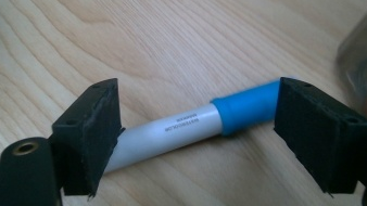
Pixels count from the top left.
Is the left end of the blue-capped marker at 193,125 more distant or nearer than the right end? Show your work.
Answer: Ends: left 101,156; right 284,94
Axis, right to left (right, down, forward): x=-0.94, y=0.29, z=-0.18
Result: Nearer.
